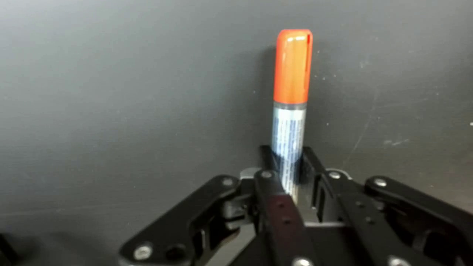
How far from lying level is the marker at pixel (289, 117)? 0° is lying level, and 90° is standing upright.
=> 4°.
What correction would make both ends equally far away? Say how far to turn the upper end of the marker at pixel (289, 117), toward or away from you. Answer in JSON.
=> {"turn": "away", "degrees": 17}
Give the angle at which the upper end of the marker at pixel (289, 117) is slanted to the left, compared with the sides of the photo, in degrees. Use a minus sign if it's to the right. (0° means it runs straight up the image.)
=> -2
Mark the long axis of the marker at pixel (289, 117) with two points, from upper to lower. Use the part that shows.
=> (292, 29) and (285, 201)
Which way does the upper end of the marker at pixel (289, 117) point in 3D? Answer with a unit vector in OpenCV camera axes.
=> [-0.02, -0.95, -0.32]
